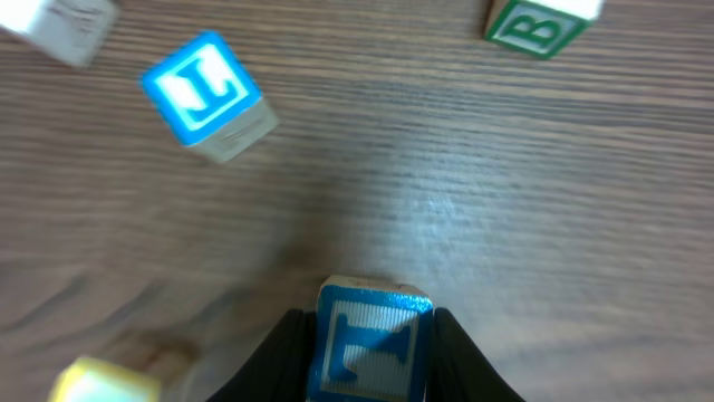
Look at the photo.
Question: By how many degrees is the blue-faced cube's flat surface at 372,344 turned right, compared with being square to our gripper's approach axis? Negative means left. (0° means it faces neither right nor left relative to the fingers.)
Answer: -6

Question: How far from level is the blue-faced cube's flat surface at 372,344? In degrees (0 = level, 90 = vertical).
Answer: 5 degrees

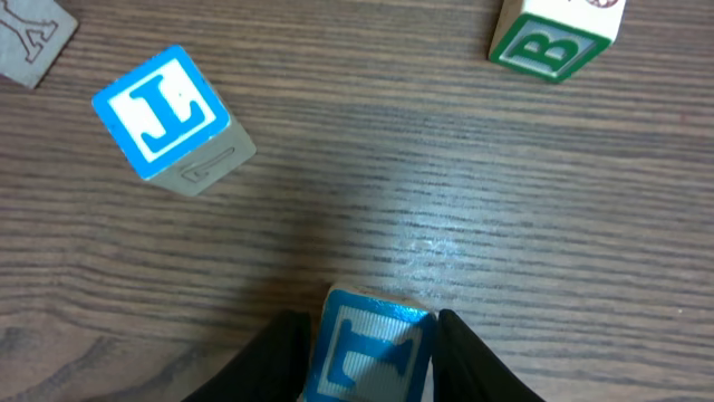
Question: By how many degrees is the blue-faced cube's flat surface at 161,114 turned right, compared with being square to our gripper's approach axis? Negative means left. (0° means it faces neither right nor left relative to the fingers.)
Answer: 1

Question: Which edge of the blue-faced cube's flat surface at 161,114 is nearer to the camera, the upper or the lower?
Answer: The lower edge

